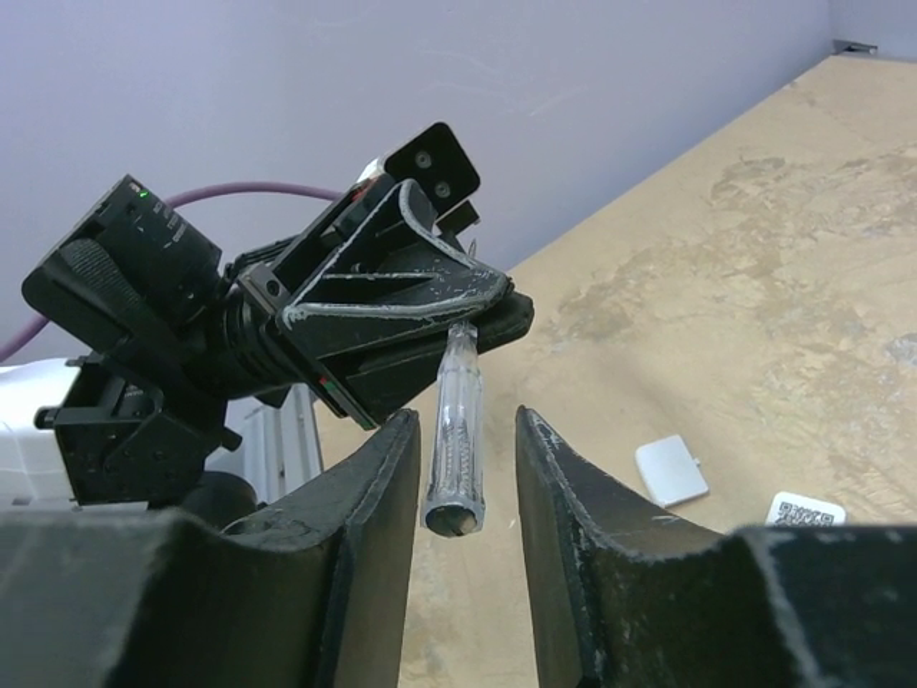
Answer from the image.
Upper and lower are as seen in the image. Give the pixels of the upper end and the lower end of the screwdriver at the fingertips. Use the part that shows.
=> (462, 321) and (454, 537)
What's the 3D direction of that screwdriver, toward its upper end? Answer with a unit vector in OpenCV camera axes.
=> [0.03, -0.54, 0.84]
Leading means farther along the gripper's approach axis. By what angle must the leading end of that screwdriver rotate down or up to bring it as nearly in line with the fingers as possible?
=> Turn it up by 17°
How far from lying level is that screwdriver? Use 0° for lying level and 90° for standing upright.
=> 8°
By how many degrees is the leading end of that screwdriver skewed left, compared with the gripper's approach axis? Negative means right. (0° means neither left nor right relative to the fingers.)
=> 0
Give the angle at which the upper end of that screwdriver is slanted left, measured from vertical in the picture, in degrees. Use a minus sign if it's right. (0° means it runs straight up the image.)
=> -2
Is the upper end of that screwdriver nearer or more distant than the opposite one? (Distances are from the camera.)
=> More distant
